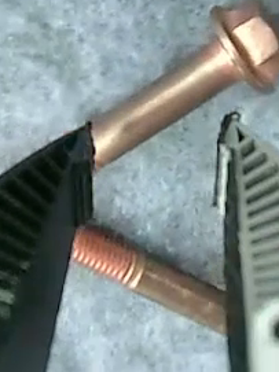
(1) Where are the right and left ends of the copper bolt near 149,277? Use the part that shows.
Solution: 230,319 and 73,239
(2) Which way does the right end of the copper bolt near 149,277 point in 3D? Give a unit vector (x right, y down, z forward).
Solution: [0.85, 0.44, 0.30]
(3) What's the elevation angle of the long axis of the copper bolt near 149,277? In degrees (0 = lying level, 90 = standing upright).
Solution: 5°
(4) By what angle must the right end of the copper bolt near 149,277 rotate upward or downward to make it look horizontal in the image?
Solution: Turn it upward by 27°
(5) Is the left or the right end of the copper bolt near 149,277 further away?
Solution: The right end
